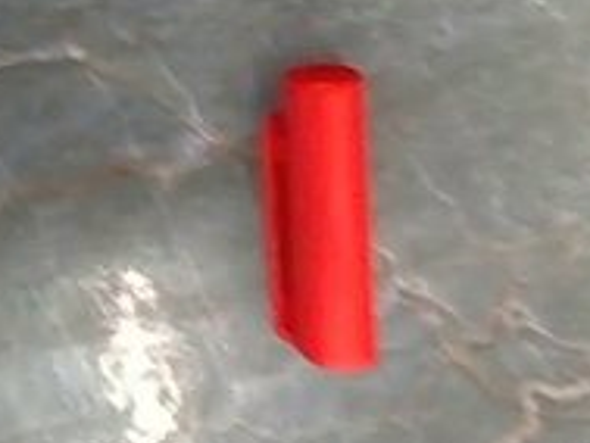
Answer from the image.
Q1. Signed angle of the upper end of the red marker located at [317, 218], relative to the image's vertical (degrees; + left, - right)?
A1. 4

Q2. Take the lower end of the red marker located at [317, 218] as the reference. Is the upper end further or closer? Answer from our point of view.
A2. closer

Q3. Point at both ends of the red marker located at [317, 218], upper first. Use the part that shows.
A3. [306, 64] and [328, 371]

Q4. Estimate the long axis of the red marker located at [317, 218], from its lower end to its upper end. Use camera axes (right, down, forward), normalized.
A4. (-0.07, -0.95, -0.30)

